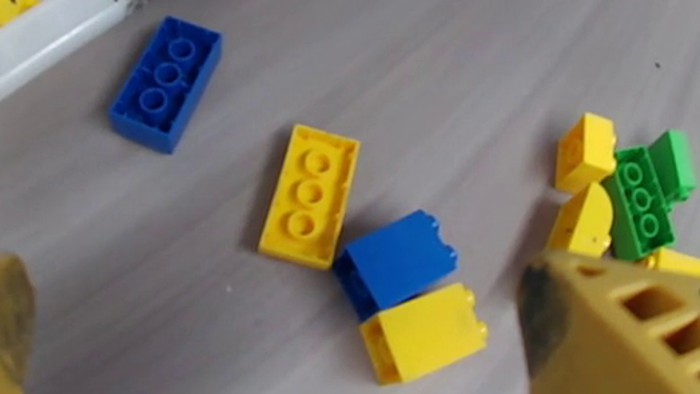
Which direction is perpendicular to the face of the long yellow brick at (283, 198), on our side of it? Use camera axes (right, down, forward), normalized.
[0.20, -0.39, -0.90]
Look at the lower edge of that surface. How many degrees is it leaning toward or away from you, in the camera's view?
23 deg toward
